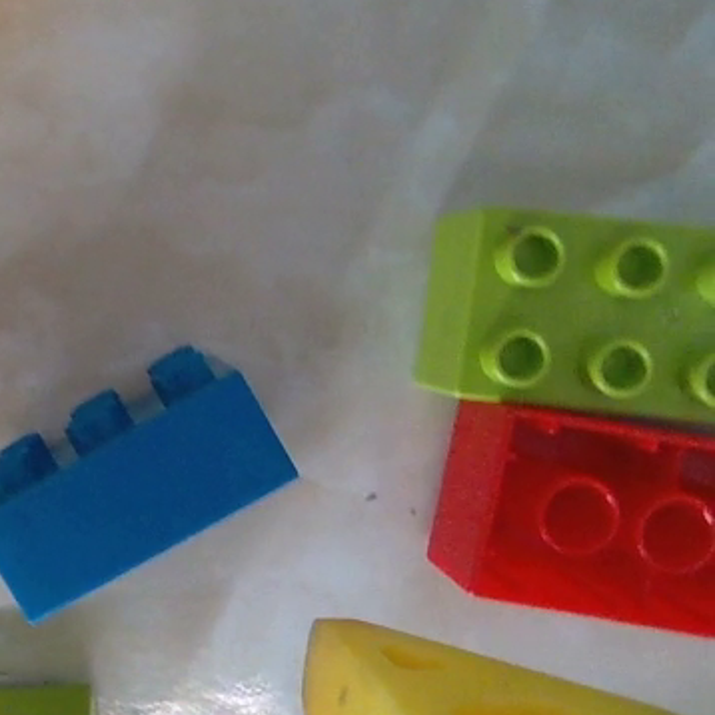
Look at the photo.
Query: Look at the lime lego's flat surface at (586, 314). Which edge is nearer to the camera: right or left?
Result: left
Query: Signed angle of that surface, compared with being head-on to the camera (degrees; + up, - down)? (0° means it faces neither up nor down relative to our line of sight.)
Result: -2
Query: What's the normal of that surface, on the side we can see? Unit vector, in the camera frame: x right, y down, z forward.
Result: x=0.26, y=0.08, z=-0.96
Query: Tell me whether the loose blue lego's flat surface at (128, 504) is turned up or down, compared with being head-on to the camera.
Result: down
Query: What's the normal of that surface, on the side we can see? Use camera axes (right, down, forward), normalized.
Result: x=0.30, y=0.09, z=-0.95
